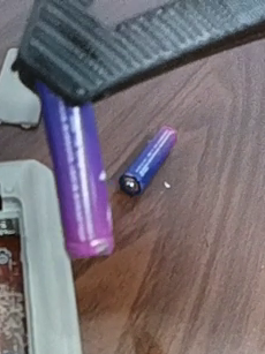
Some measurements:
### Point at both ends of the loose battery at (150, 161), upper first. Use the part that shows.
(174, 129) and (125, 193)

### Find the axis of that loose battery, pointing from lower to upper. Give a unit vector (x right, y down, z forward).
x=0.45, y=-0.56, z=0.69

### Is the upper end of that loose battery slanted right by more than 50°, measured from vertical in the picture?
no

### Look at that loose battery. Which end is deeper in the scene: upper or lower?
the upper end

